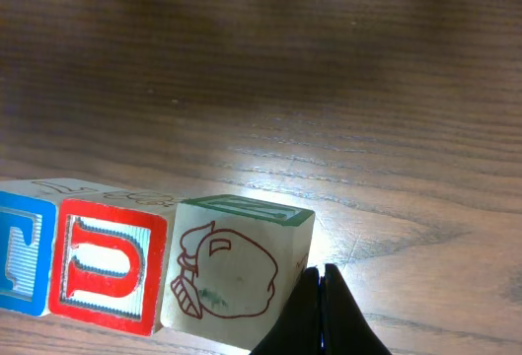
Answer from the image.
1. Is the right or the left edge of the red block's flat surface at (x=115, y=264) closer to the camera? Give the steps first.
Normal (right, down, forward): x=-0.33, y=0.04, z=-0.94
Result: The right edge
